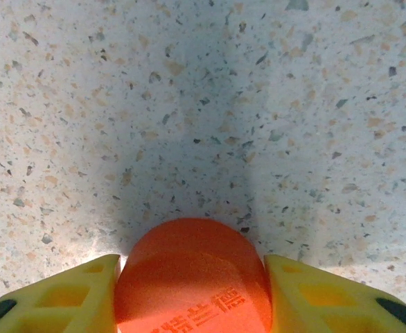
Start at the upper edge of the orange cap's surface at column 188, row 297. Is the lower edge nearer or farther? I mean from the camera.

farther

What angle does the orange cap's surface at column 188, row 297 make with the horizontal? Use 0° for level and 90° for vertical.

5 deg

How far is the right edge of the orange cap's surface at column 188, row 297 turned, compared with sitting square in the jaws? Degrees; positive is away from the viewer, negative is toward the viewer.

-2

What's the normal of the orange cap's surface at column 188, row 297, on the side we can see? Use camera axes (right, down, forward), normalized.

(0.01, 0.25, -0.97)

